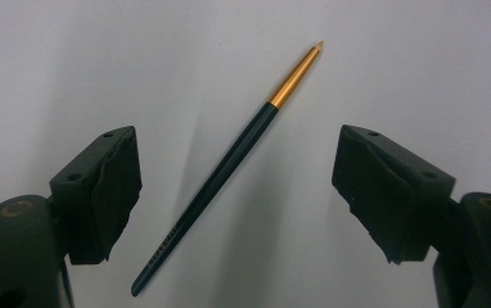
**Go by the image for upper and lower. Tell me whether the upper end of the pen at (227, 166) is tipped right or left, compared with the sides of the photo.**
right

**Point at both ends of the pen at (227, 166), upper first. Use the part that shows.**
(321, 41) and (131, 293)

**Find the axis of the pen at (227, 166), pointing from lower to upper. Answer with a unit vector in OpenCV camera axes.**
(0.60, -0.80, 0.05)

